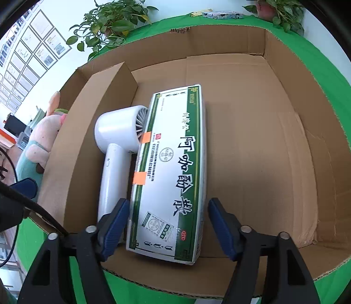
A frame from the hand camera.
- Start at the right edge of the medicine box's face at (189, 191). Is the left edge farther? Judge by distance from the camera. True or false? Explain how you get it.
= Normal (right, down, forward): [-0.25, -0.42, -0.87]
Result: True.
